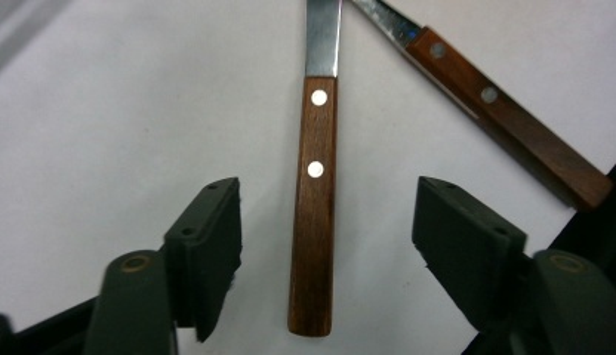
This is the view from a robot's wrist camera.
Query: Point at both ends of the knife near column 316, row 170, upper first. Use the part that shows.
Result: column 324, row 0 and column 309, row 336
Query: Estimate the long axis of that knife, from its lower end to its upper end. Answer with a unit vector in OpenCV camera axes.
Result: [0.05, -0.99, 0.14]
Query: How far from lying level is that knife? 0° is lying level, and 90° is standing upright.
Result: 4 deg
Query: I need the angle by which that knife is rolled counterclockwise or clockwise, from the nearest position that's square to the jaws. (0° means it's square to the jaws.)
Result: 3 deg clockwise
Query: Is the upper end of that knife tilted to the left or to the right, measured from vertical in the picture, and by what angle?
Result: 3 deg to the right
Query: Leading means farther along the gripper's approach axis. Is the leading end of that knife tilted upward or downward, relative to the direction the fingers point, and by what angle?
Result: 65 deg upward
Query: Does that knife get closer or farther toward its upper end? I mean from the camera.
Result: Farther
